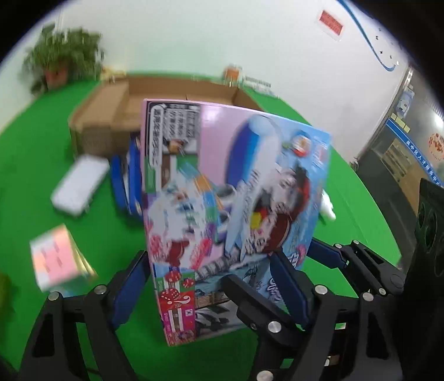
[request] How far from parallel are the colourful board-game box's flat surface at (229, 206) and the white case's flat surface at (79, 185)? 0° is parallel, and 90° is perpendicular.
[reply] 54 deg
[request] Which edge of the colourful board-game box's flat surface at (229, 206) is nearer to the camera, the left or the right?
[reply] The left edge
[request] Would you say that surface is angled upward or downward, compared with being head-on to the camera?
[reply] Downward
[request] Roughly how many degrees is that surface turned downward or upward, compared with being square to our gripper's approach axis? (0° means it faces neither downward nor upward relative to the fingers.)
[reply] 3 deg downward
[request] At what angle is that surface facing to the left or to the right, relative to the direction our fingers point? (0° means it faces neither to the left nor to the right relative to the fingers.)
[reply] 17 deg to the right
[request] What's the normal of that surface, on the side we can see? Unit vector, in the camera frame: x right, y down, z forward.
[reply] [0.37, 0.25, -0.89]
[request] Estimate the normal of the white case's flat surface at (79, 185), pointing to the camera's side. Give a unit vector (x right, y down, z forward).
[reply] [0.31, -0.64, -0.71]
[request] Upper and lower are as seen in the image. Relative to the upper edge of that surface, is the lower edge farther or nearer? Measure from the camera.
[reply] Nearer
